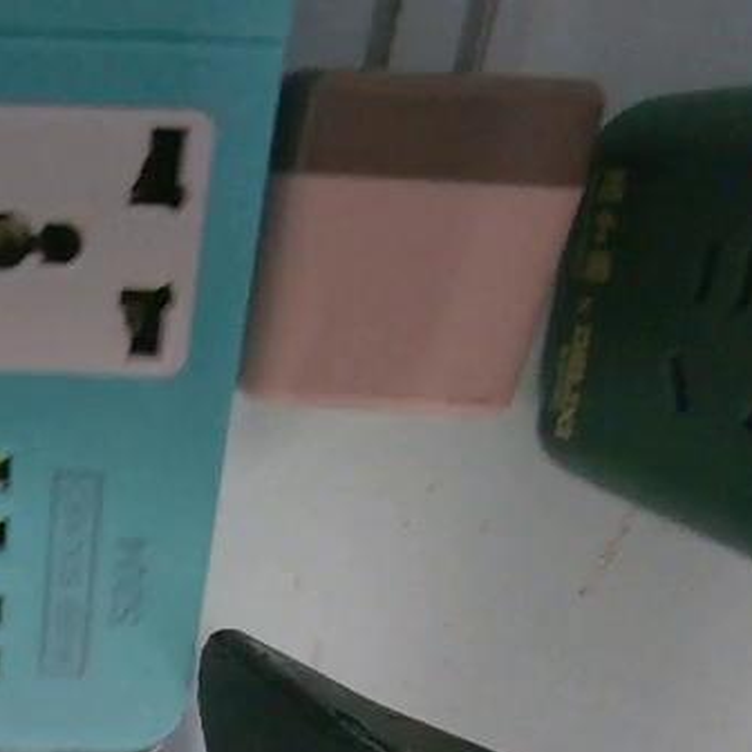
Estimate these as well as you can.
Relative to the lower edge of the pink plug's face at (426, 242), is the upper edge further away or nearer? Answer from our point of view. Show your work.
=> Normal (right, down, forward): x=0.38, y=0.24, z=-0.89
Result: Nearer.
